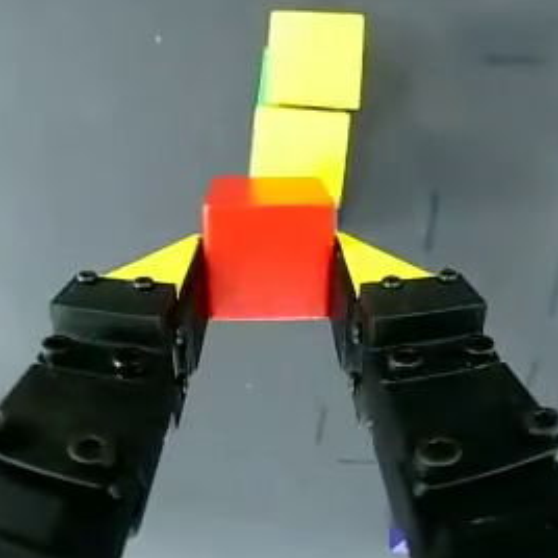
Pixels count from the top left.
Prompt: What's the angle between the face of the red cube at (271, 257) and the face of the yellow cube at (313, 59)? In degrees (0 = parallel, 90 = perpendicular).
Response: 12 degrees

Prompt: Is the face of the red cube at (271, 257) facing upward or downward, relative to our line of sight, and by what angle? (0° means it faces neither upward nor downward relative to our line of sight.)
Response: 22 degrees down

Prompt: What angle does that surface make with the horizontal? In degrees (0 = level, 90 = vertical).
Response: 12 degrees

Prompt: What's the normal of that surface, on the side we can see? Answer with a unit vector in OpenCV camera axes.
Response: [0.02, 0.42, -0.91]

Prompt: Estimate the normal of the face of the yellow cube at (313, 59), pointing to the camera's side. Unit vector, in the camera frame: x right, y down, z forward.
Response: [-0.18, 0.38, -0.91]

